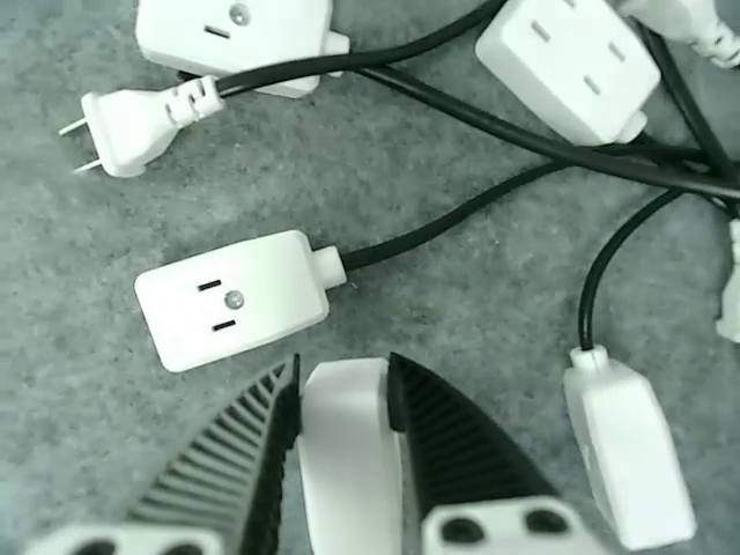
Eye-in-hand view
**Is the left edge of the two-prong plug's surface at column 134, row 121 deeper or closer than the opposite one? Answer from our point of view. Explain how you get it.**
Normal (right, down, forward): (-0.10, 0.10, -0.99)
Result: deeper

